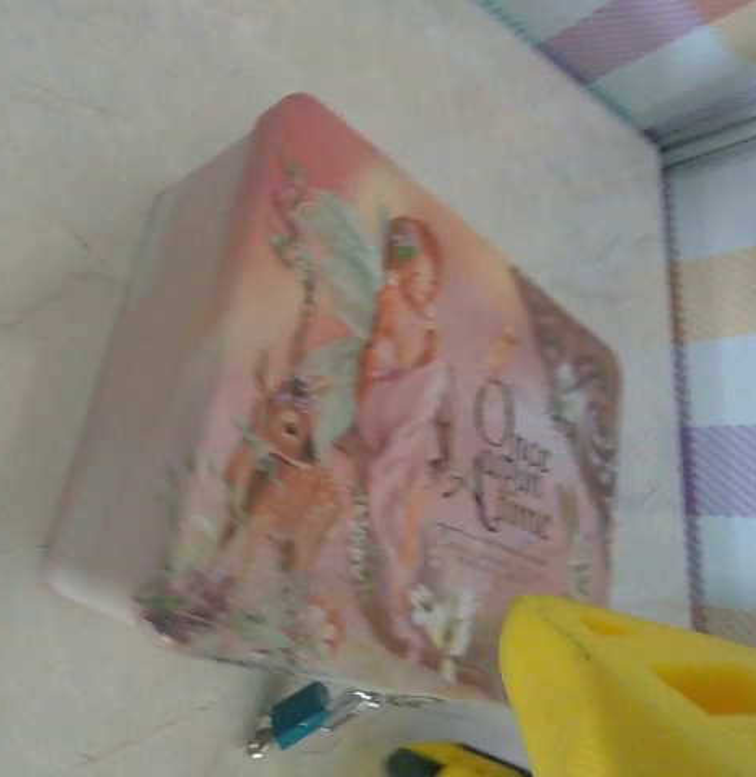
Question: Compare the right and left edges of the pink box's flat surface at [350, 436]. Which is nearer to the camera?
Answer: left

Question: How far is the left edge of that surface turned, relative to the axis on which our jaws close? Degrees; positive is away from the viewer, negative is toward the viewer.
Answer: -37

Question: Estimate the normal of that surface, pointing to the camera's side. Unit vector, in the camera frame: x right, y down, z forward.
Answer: x=0.76, y=-0.09, z=-0.65

